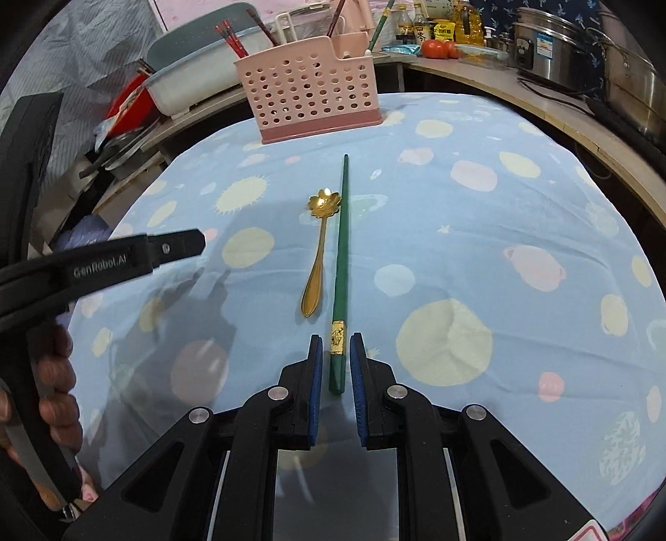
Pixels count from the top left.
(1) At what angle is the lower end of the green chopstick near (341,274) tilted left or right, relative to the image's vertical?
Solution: Left by 2°
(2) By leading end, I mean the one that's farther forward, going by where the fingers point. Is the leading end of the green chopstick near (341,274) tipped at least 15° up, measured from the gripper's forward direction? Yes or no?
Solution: Yes
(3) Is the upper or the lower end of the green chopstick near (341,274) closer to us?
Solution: Lower
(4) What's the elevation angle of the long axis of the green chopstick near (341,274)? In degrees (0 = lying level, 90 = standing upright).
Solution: 2°
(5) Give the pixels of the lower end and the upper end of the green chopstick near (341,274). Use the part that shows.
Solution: (336,394) and (346,154)
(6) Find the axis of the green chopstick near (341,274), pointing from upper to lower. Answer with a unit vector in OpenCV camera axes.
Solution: x=-0.05, y=0.77, z=-0.64
